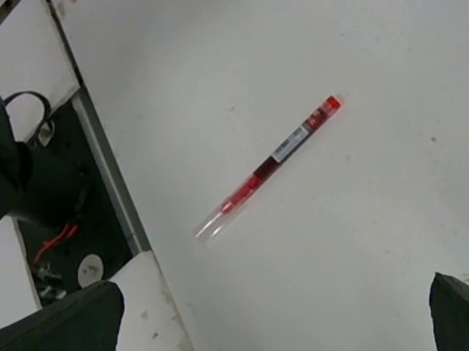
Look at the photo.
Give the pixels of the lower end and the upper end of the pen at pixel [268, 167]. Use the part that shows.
[198, 238] and [339, 95]
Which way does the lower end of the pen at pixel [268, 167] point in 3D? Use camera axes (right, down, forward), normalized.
x=-0.66, y=0.69, z=0.29
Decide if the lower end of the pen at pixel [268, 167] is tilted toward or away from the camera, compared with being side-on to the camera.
Away
